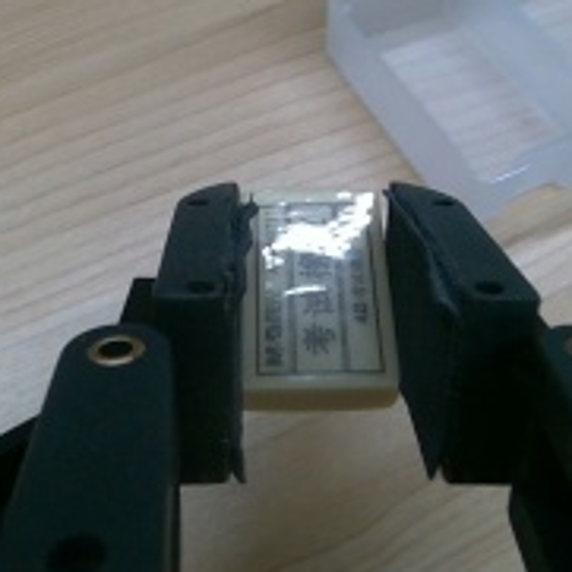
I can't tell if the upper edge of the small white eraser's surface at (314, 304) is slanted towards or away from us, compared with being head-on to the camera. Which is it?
away from us
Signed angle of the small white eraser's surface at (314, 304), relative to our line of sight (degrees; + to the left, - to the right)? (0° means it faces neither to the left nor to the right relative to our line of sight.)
-7
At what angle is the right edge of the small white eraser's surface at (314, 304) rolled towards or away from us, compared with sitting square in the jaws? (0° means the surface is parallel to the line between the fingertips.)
away from us by 2 degrees
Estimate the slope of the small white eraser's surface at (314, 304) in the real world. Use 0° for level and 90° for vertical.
4 degrees
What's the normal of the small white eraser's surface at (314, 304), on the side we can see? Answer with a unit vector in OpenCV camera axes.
[0.08, -0.51, -0.86]
